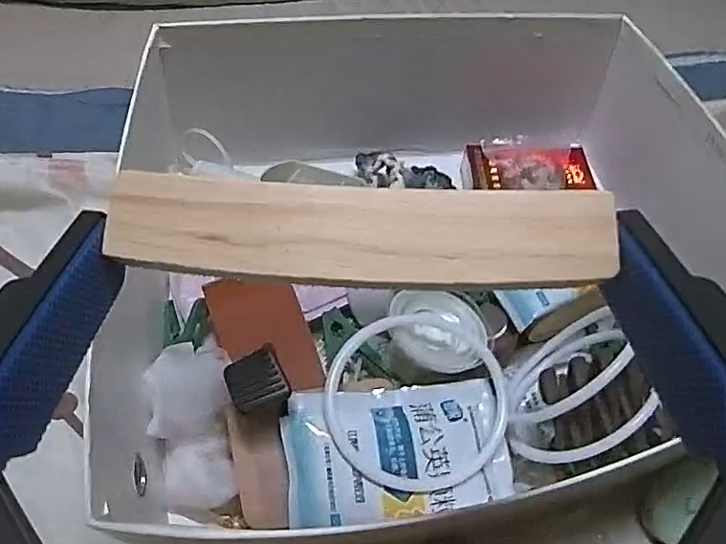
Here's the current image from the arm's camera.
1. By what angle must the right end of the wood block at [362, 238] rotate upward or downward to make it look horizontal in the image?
turn it 2° up
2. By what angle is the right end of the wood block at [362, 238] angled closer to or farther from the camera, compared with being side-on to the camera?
1° closer
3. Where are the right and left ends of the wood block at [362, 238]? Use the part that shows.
[618, 236] and [106, 216]
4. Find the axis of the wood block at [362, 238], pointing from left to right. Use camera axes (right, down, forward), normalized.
x=1.00, y=0.04, z=-0.02
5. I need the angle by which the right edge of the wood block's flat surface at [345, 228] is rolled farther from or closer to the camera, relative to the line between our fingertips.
2° closer
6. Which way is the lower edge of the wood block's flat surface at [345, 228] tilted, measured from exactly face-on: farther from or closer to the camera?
closer
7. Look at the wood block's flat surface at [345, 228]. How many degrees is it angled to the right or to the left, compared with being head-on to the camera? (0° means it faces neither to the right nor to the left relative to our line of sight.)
2° left
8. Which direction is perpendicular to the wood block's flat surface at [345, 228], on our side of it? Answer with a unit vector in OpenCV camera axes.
x=-0.01, y=-0.19, z=-0.98
